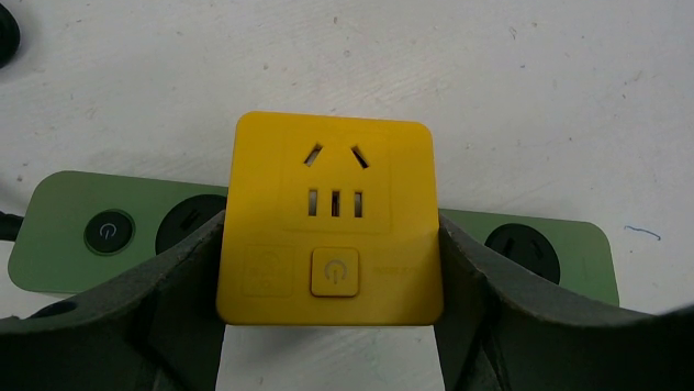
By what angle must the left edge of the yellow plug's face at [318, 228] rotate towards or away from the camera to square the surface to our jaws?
Turn it 8° away from the camera.

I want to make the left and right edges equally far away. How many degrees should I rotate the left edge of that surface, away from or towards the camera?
Turn it 5° away from the camera.

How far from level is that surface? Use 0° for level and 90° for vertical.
17°.

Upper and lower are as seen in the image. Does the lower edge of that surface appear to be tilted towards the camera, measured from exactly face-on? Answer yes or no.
Yes.

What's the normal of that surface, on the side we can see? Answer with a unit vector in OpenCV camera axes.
[0.14, -0.32, -0.94]

